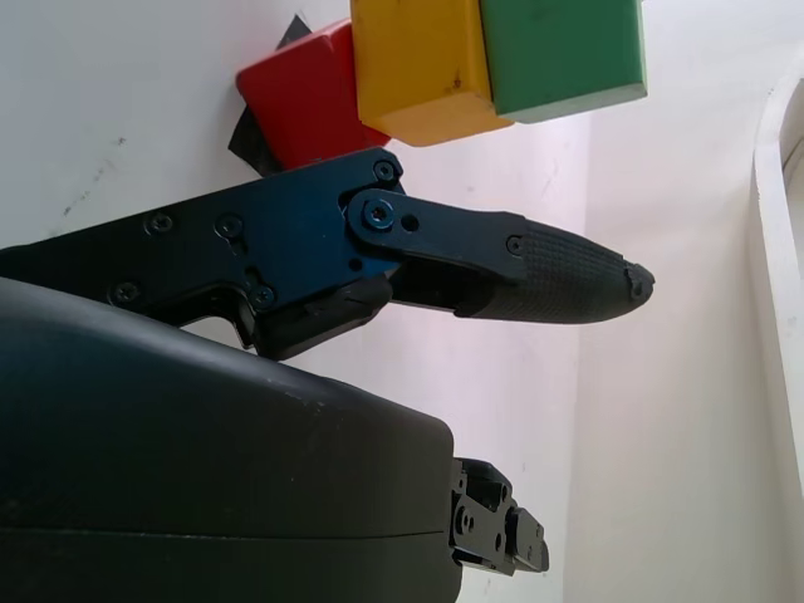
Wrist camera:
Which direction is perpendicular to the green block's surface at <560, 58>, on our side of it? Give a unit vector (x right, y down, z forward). [-0.38, 0.19, -0.91]
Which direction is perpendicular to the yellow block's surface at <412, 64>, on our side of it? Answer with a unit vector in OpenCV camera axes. [-0.46, 0.05, -0.89]
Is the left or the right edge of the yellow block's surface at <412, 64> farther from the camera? The left edge.
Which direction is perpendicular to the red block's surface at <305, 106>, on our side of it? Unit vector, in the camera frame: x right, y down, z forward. [-0.38, 0.62, -0.69]
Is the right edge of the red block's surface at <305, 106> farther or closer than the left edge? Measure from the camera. Closer.
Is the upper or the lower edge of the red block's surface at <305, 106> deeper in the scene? The lower edge.
